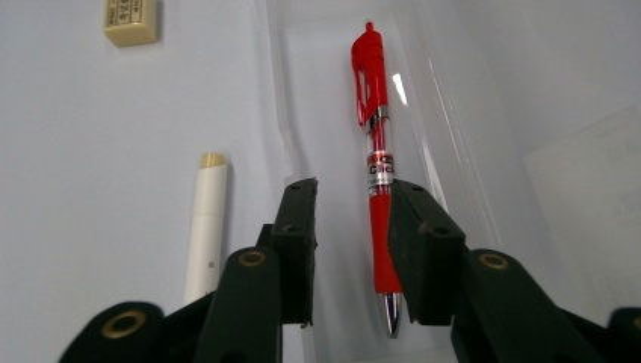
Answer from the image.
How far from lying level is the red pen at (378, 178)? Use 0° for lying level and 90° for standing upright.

0 degrees

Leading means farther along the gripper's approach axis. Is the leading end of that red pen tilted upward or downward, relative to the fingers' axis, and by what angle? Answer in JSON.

{"direction": "up", "degrees": 53}

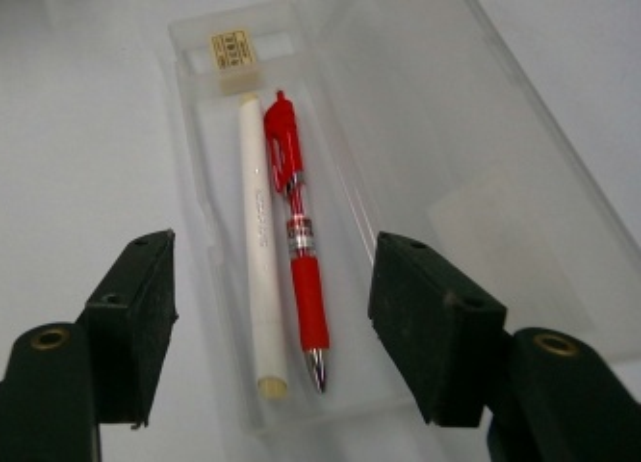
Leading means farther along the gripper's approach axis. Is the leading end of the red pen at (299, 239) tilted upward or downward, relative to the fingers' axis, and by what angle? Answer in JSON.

{"direction": "up", "degrees": 48}

